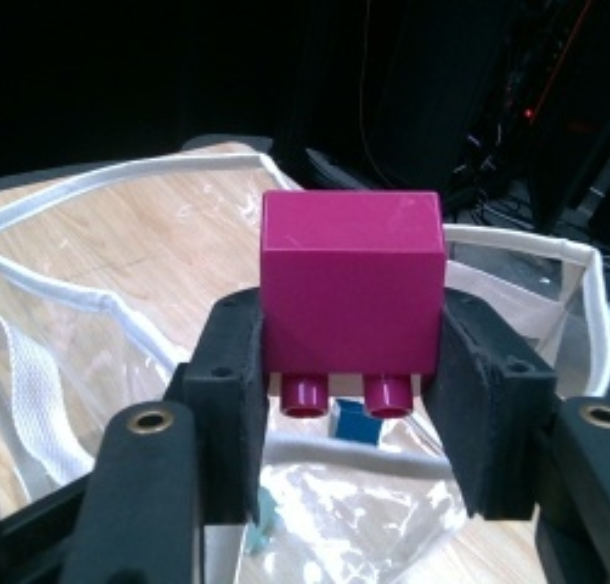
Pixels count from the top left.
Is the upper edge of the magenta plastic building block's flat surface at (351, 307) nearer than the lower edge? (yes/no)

Yes

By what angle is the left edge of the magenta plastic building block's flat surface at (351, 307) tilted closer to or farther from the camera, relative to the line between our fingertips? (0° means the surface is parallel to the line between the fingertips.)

Farther by 1 degree

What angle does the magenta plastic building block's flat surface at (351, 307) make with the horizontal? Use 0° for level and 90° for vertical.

61 degrees

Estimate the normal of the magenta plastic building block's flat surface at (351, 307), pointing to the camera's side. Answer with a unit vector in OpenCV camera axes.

x=-0.01, y=0.22, z=-0.98

